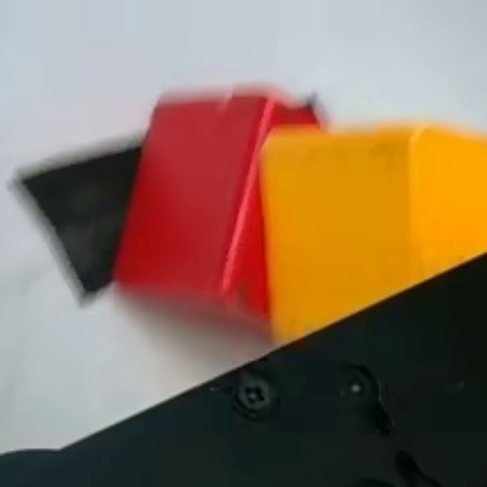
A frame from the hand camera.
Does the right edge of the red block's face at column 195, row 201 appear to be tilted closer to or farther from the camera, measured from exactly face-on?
Closer to the camera
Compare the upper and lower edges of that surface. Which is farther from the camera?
The upper edge
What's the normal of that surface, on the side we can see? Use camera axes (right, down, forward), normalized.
x=-0.80, y=-0.31, z=-0.51
